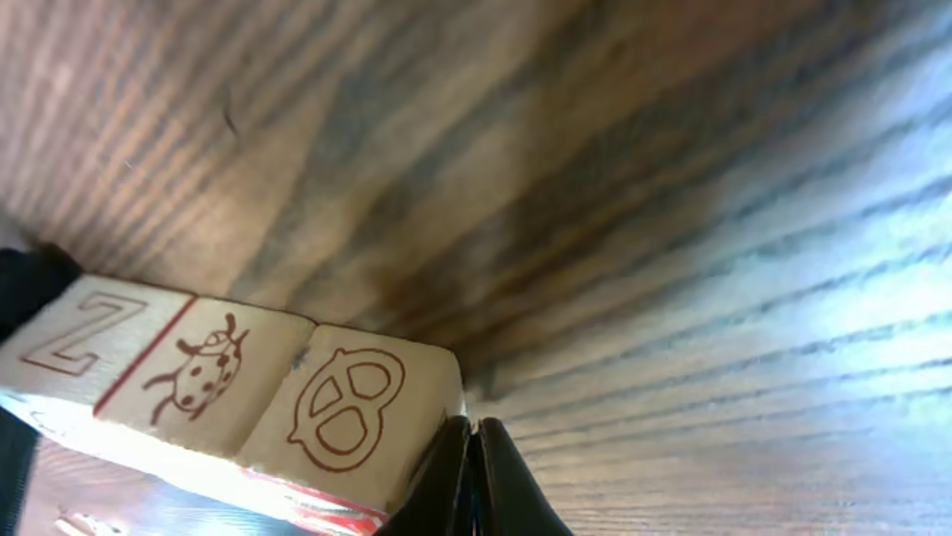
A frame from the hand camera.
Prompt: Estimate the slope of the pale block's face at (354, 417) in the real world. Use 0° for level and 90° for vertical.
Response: 84 degrees

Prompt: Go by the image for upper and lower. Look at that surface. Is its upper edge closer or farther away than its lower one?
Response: Farther away

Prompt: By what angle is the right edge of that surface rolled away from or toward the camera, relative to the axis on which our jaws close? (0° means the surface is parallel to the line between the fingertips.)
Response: 4 degrees toward the camera

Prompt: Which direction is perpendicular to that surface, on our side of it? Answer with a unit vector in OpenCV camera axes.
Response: [-0.07, -0.63, -0.78]

